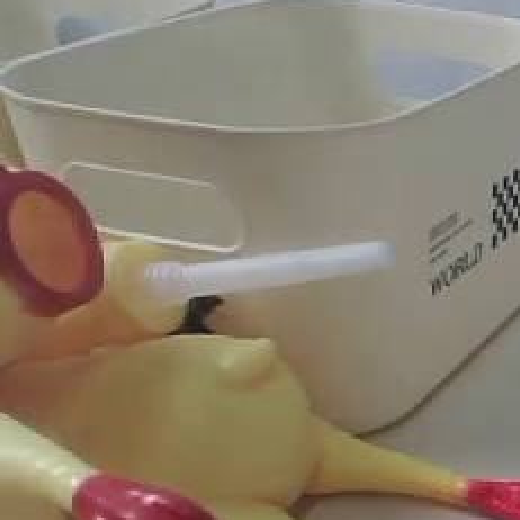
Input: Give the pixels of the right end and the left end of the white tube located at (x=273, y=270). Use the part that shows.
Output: (x=393, y=254) and (x=144, y=287)
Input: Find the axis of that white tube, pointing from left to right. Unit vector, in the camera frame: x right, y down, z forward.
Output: (0.91, -0.16, -0.37)
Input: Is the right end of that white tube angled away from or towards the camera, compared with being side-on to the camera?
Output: towards
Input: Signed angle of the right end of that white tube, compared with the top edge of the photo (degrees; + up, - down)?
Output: 7
